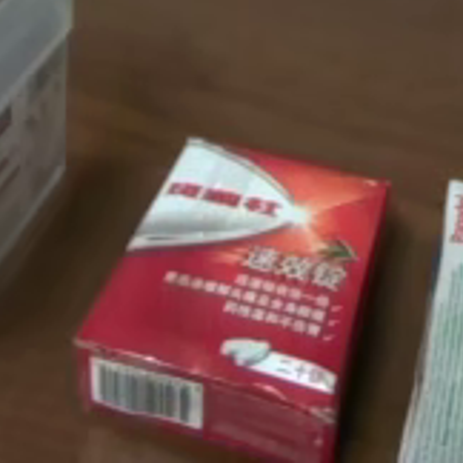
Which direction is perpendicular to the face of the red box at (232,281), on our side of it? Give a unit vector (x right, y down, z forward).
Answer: [0.01, -0.69, -0.73]
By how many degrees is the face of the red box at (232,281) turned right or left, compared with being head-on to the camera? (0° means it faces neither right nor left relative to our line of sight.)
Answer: right by 1°
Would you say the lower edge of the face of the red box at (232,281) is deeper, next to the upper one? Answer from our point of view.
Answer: nope
